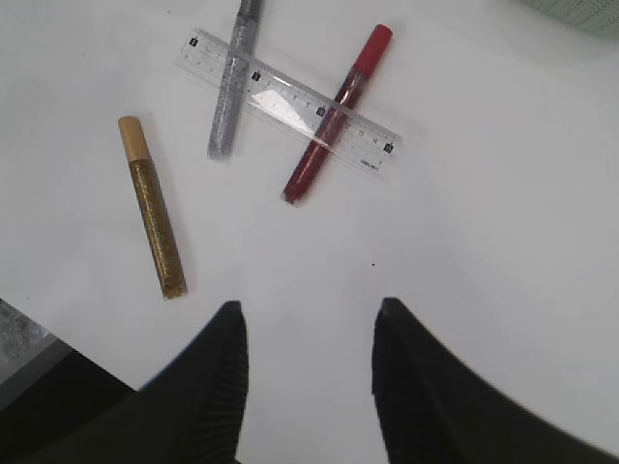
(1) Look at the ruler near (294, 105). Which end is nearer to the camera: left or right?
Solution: Right
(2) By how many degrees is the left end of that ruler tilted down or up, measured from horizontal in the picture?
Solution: 30° up
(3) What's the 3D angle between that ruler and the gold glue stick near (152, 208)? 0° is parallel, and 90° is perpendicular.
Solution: 42°
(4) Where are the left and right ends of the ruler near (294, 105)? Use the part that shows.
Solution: (184, 41) and (395, 165)
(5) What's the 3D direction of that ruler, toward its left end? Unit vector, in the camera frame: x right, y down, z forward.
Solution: [-0.84, -0.53, 0.12]
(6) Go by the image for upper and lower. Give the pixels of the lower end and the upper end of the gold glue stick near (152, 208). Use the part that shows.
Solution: (176, 296) and (126, 116)
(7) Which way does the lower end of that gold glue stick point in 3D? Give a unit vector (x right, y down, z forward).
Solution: [0.28, 0.96, -0.04]
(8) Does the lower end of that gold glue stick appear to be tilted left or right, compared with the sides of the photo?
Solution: Right
